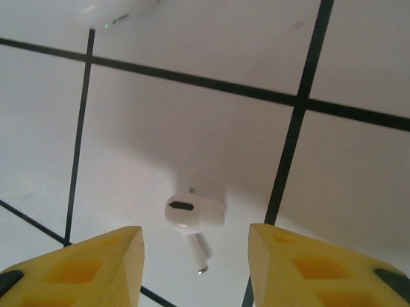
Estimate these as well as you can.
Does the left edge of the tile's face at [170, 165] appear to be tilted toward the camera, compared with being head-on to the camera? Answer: No.
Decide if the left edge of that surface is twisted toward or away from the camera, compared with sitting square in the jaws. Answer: Away from the camera.
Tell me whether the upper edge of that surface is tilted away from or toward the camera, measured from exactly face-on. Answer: Toward the camera.
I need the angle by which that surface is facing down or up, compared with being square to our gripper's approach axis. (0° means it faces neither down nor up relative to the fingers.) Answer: 22° up.
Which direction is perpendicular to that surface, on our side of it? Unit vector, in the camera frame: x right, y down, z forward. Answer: (-0.42, 0.15, -0.90)
